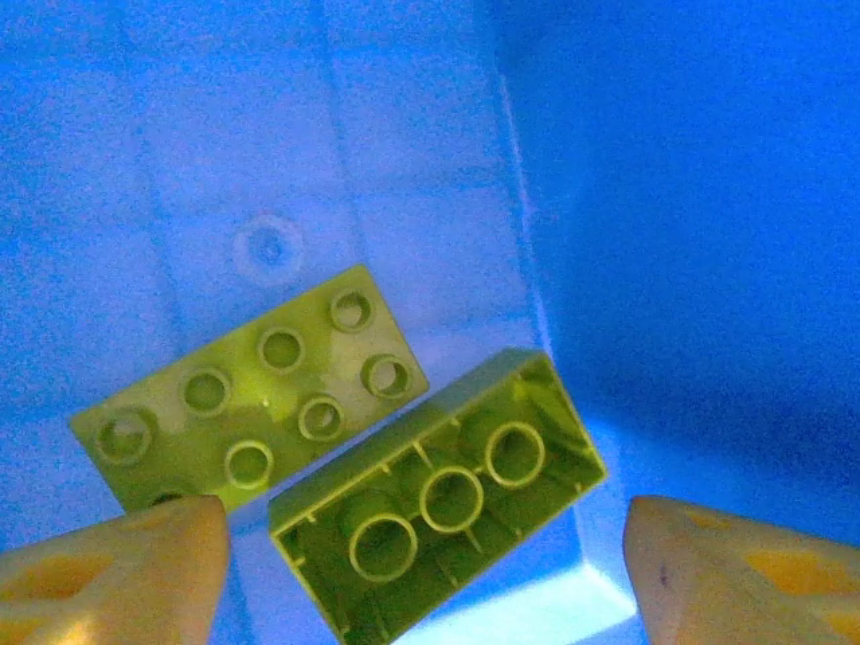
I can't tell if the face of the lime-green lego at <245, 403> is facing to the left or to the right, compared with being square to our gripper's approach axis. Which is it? to the right
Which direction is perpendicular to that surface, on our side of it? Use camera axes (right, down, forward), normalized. [0.36, -0.01, -0.93]
